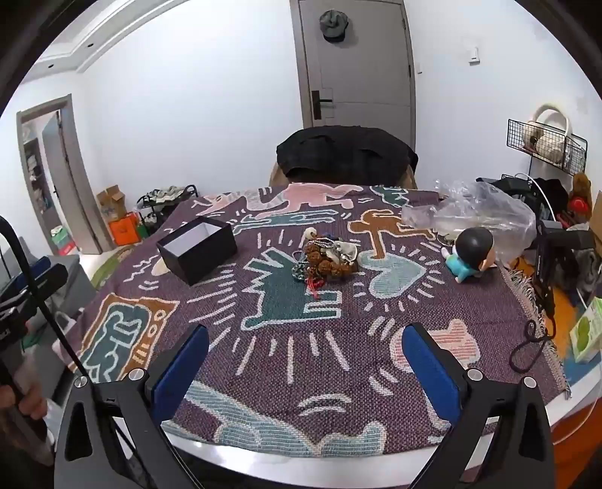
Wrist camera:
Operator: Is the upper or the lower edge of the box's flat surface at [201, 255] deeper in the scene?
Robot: lower
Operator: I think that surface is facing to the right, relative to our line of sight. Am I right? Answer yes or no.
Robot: yes
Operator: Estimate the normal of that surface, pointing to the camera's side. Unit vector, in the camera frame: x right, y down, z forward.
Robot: x=0.81, y=0.25, z=-0.53
